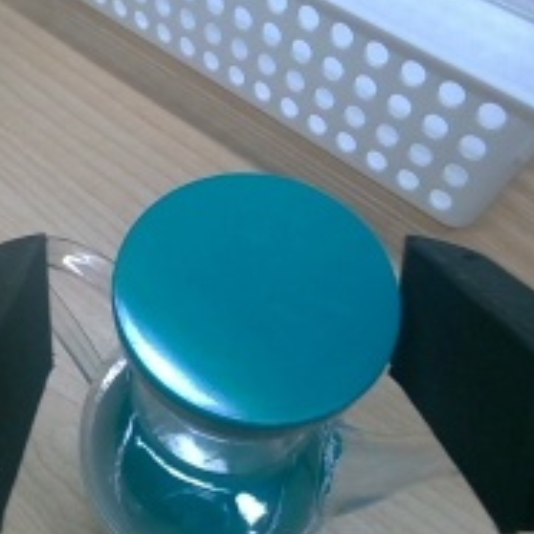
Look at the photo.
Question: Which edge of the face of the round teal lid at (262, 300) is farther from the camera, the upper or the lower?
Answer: the upper edge

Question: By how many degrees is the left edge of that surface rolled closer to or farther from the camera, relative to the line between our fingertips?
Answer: 0°

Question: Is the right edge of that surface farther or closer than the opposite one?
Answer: farther

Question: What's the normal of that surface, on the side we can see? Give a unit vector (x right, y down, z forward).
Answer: [0.15, -0.52, -0.84]

